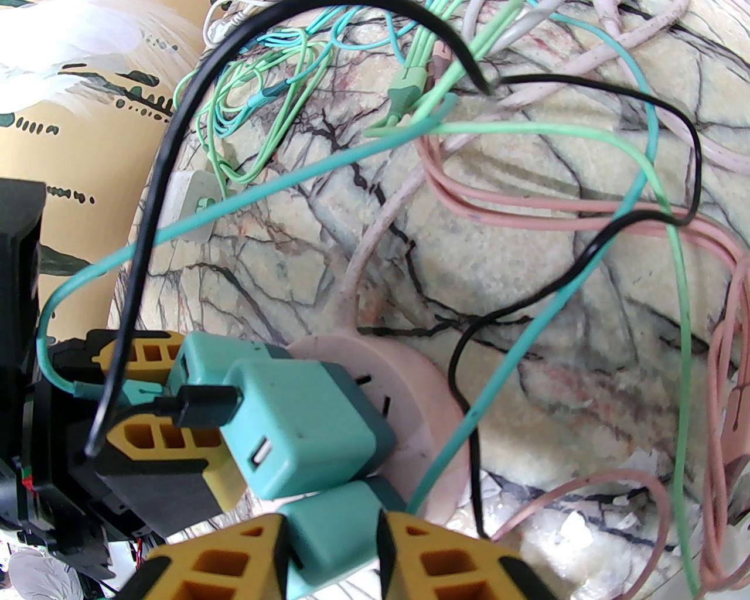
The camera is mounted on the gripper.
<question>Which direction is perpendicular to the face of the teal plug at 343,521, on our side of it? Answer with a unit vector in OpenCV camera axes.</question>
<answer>[0.48, -0.80, -0.36]</answer>
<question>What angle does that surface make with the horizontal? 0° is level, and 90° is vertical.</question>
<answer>84°.</answer>
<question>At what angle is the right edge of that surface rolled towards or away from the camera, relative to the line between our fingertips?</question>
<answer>Away by 27°.</answer>
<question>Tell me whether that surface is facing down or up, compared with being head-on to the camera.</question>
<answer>Up.</answer>
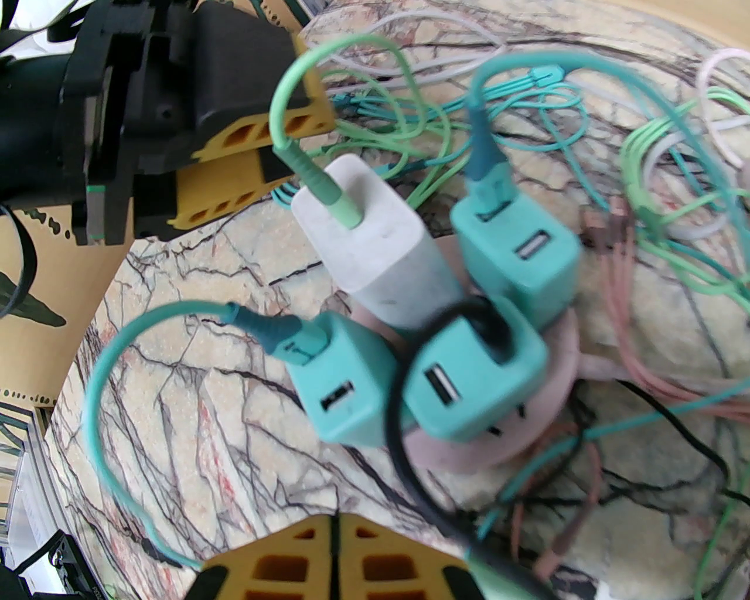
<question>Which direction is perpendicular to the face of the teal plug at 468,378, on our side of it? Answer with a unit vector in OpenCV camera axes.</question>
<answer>[-0.35, -0.26, -0.90]</answer>
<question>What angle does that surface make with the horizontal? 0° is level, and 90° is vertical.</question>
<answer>8°.</answer>
